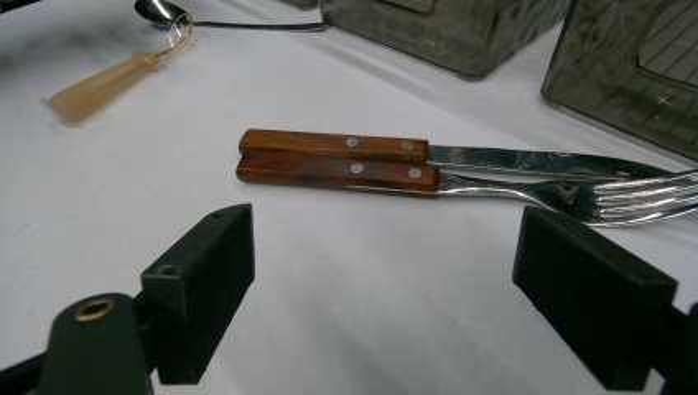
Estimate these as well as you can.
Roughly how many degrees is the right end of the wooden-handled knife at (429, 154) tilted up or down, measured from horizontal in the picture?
5 deg down.
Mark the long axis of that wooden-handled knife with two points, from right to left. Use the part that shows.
(667, 174) and (239, 138)
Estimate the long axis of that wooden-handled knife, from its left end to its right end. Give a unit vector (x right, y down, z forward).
x=0.98, y=0.11, z=-0.18
